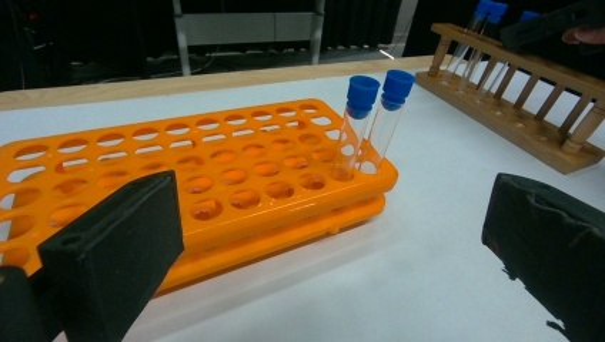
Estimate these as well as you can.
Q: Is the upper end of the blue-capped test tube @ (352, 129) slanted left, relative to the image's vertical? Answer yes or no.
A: No
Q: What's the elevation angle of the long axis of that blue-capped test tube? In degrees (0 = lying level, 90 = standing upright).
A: 83 deg
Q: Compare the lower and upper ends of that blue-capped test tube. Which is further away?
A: Lower
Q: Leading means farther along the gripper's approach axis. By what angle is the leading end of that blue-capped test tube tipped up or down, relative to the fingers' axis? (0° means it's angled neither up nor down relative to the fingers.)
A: Down by 62 deg
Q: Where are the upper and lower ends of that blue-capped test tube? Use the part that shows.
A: (367, 76) and (339, 180)
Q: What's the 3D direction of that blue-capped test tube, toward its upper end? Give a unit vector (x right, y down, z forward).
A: [0.10, -0.69, -0.72]
